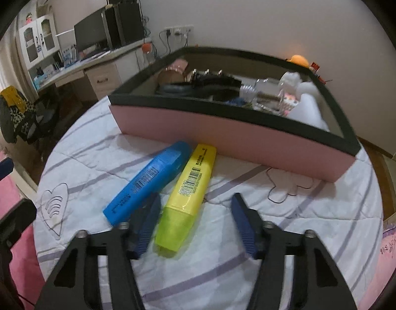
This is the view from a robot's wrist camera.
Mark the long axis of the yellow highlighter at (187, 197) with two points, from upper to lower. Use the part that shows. (209, 145) and (164, 248)
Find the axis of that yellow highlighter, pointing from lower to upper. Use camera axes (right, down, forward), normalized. (0.34, -0.73, 0.59)
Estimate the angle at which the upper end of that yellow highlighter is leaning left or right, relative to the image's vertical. 24° right.
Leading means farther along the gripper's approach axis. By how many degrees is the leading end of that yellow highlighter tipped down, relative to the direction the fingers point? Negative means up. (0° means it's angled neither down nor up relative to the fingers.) -38
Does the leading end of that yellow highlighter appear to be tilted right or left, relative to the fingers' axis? Right.
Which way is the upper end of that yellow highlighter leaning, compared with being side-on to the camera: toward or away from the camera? Away.
